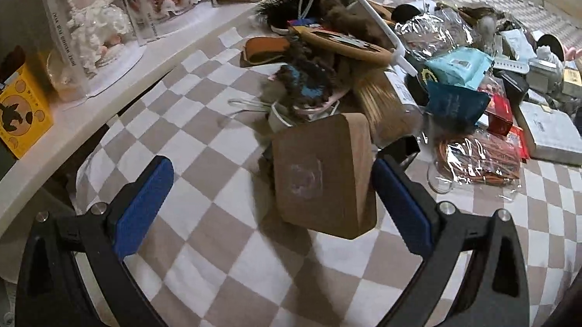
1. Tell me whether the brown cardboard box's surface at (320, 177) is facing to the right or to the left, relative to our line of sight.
To the left.
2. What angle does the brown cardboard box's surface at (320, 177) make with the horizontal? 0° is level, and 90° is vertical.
61 degrees.
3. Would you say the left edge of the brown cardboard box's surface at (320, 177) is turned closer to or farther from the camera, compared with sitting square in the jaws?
Farther from the camera.
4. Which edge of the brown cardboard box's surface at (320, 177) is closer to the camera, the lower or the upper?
The upper edge.
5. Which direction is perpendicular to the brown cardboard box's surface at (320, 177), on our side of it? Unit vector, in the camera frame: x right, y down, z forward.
x=-0.80, y=0.08, z=-0.59
